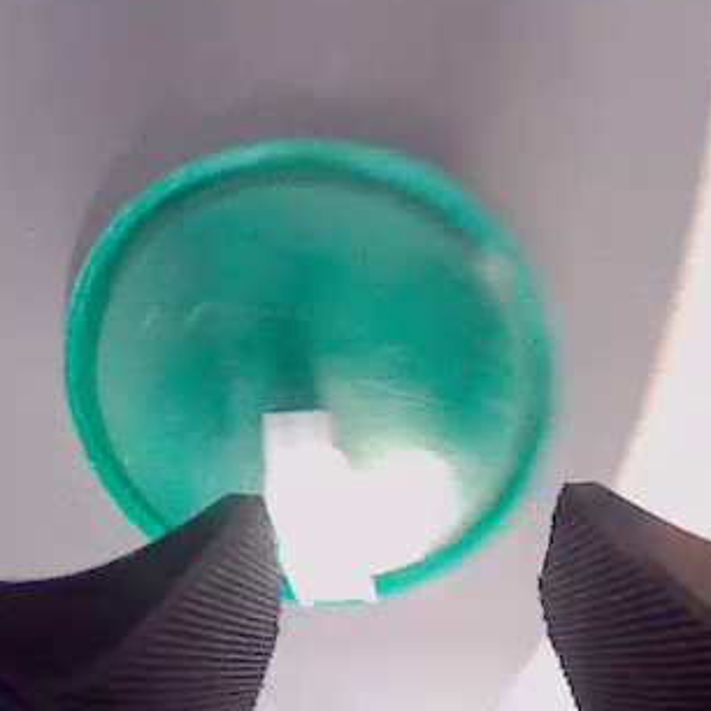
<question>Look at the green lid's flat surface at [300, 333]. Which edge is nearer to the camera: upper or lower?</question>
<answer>upper</answer>
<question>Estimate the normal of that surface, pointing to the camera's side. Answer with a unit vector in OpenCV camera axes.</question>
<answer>x=0.03, y=0.28, z=-0.96</answer>
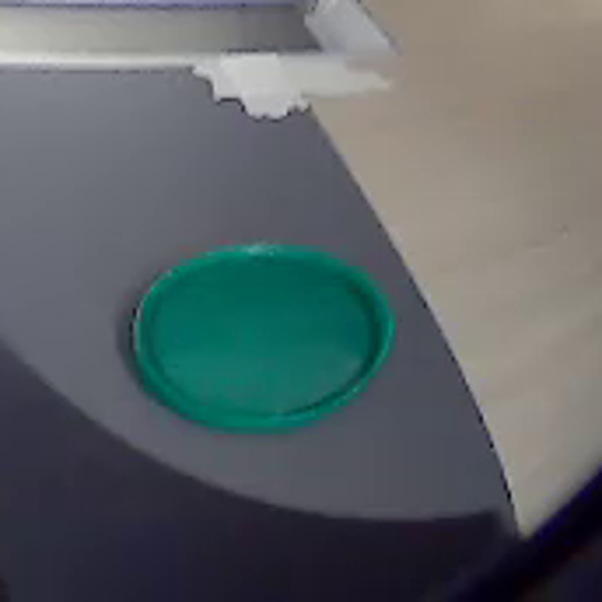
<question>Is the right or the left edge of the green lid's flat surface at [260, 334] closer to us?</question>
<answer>left</answer>
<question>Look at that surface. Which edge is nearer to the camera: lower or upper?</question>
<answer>lower</answer>
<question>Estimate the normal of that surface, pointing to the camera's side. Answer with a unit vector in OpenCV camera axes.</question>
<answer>x=0.28, y=-0.67, z=-0.68</answer>
